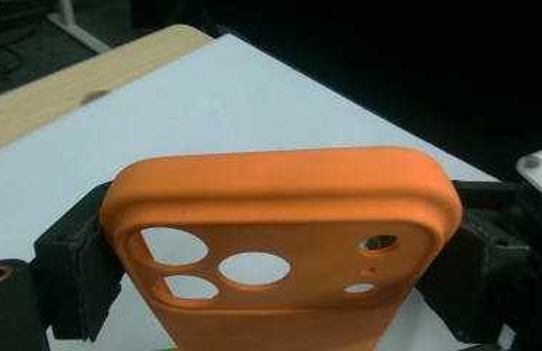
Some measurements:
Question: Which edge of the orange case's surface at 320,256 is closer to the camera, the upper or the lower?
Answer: Upper

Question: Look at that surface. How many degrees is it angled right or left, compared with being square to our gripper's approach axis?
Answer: 3 degrees left

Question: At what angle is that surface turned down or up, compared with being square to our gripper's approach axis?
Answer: 25 degrees down

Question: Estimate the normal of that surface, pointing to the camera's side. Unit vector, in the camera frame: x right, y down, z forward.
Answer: [0.04, 0.68, -0.73]

